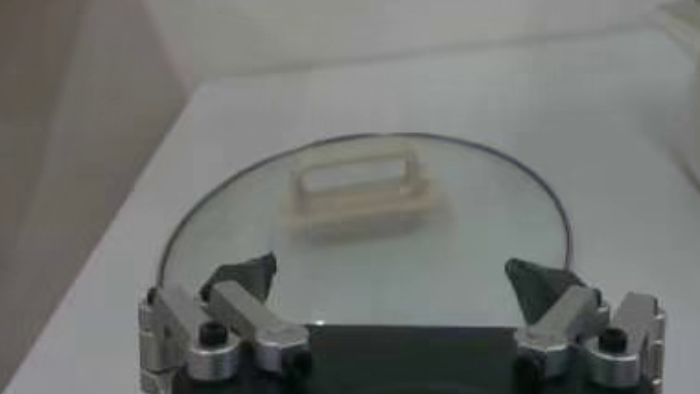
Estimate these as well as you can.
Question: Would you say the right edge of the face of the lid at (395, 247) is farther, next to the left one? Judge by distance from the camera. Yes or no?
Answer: no

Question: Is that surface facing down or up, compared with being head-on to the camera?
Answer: up

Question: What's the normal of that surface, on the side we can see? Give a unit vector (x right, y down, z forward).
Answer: (-0.13, -0.81, -0.57)

